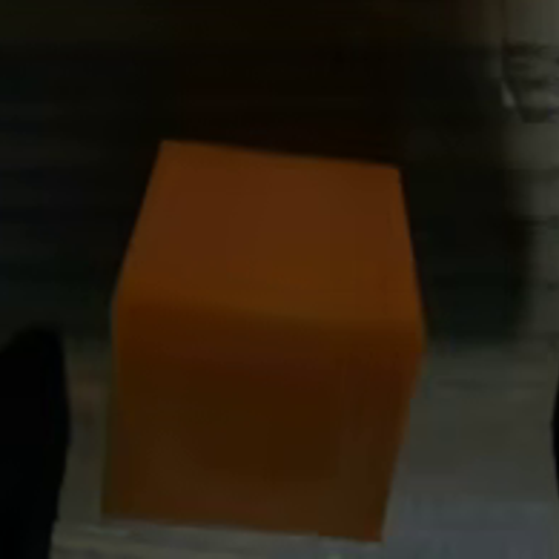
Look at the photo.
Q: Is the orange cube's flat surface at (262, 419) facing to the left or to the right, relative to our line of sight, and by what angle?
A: 2 degrees to the left
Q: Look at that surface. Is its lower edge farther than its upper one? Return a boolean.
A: True
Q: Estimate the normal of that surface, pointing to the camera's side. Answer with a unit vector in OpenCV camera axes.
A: [-0.01, 0.51, -0.86]
